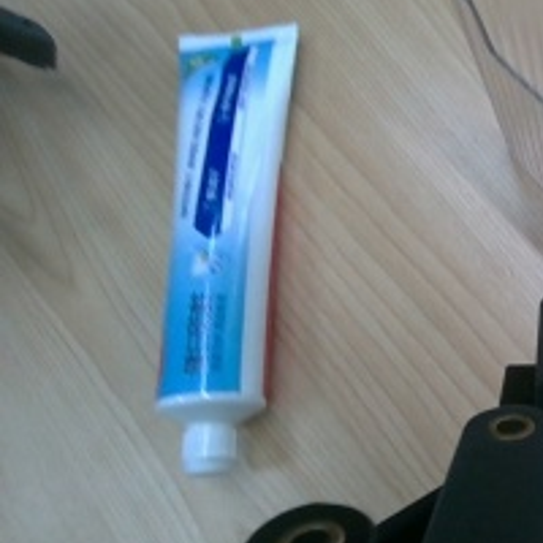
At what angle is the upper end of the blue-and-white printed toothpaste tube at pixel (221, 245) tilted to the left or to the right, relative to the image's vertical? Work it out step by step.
Ends: upper (237, 10); lower (207, 473)
Result: Right by 4°

